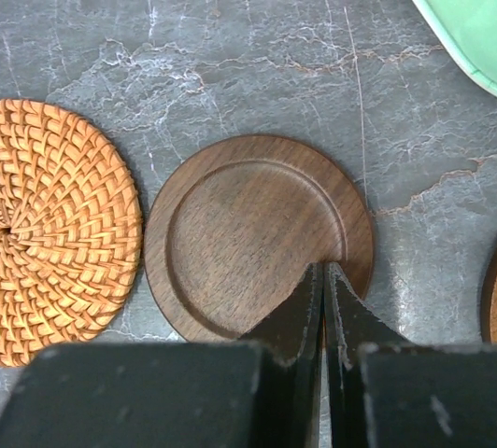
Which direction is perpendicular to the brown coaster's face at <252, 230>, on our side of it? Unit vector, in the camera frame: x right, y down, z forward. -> (-0.27, 0.02, -0.96)
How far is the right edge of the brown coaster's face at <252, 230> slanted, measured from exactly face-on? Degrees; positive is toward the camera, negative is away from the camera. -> 15
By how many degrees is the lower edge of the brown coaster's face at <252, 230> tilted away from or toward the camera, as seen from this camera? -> 2 degrees away
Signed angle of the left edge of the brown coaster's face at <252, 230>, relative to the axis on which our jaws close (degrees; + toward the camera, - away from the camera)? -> -4
